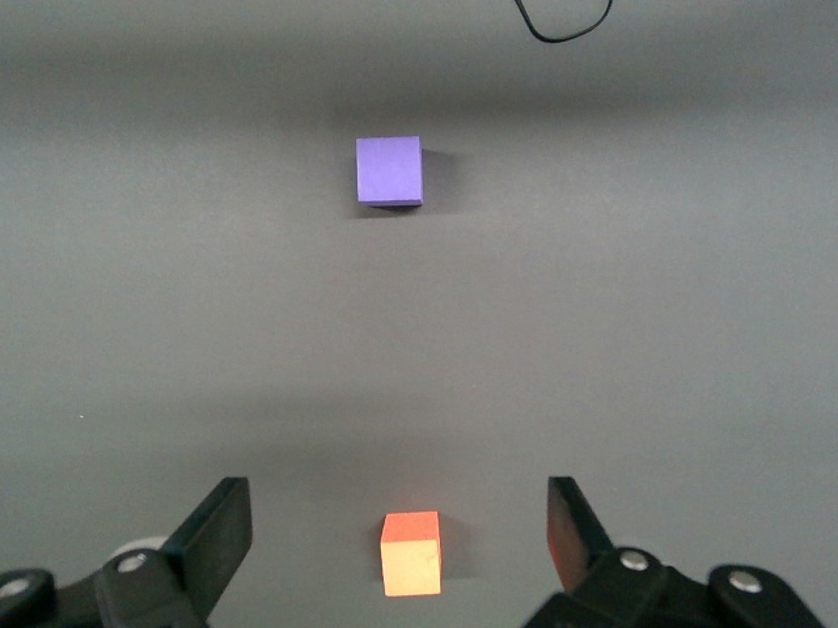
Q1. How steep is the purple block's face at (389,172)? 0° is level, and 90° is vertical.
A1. 3 degrees

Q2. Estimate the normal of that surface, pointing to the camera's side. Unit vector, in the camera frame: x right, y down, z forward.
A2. (0.01, 0.13, -0.99)

